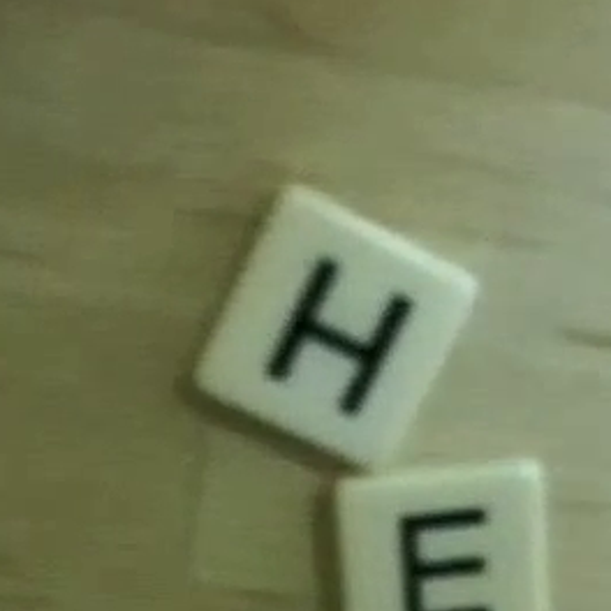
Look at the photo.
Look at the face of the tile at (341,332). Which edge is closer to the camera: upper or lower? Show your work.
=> Normal (right, down, forward): (0.07, 0.16, -0.98)
Result: Upper
